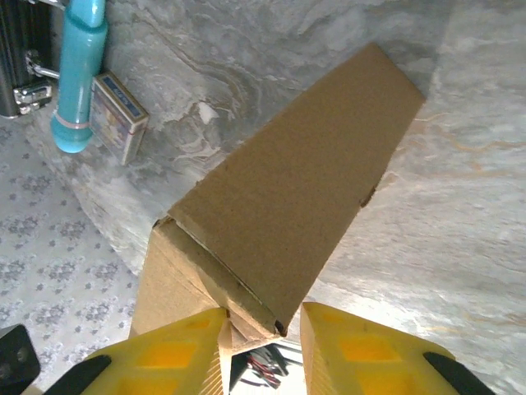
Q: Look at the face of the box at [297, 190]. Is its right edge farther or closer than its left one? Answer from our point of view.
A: Farther.
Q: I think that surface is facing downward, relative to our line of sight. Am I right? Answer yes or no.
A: No.
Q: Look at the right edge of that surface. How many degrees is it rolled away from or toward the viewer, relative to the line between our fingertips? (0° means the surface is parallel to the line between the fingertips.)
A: Away by 26°.
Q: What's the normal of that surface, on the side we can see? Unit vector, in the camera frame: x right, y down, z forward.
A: x=0.43, y=-0.37, z=-0.82
